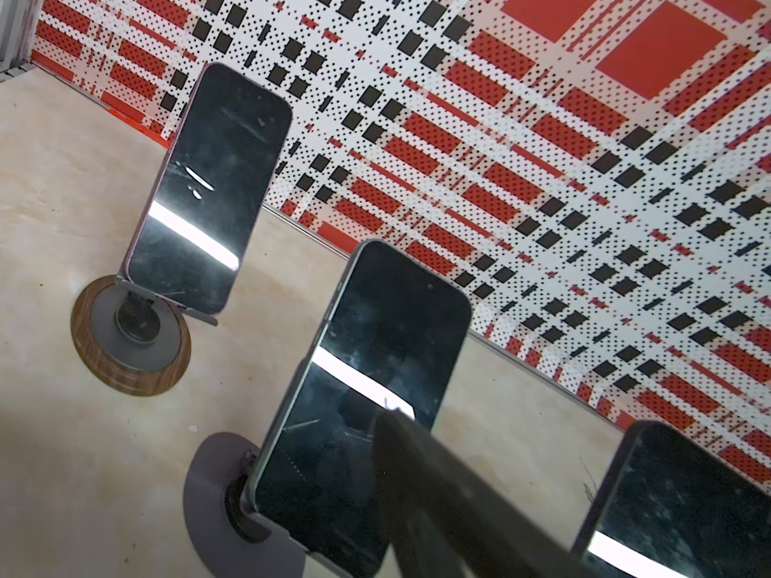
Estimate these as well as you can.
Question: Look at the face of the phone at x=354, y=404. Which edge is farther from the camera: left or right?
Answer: right

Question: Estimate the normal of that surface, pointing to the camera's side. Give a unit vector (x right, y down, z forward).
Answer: (0.51, -0.04, -0.86)

